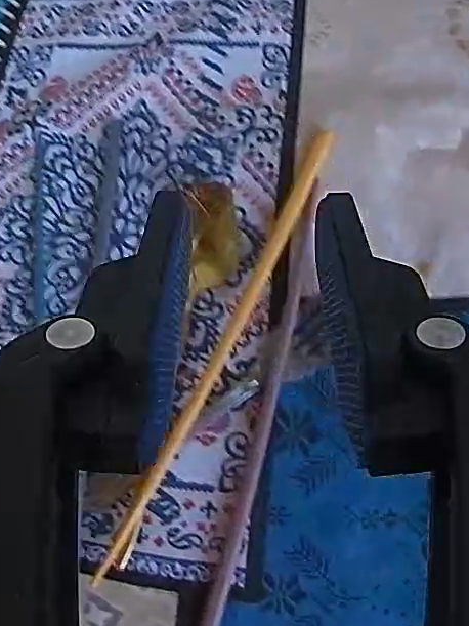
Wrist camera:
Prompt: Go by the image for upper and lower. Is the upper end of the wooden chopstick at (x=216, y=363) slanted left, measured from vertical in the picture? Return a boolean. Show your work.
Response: Ends: upper (x=328, y=131); lower (x=93, y=584)
Result: False

